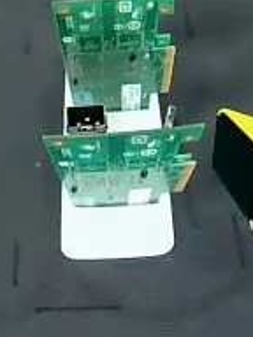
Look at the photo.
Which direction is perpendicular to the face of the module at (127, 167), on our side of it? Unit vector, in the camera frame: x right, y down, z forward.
x=0.06, y=0.94, z=-0.34
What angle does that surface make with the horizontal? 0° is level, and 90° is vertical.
90 deg
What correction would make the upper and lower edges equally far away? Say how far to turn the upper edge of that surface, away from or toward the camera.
turn it 70 deg away from the camera
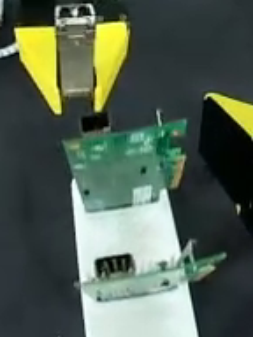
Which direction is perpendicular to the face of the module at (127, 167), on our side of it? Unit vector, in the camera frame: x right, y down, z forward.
x=0.18, y=0.89, z=-0.41
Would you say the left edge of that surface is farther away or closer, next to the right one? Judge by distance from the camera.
closer
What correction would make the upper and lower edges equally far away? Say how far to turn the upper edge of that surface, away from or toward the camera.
turn it 65 deg away from the camera
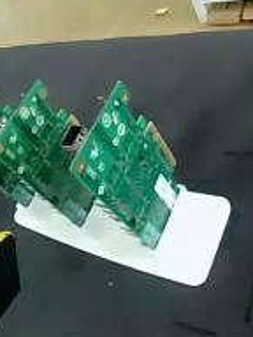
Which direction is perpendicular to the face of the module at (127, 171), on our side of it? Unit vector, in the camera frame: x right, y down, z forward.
x=0.81, y=0.16, z=-0.56
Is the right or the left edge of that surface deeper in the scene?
the right edge
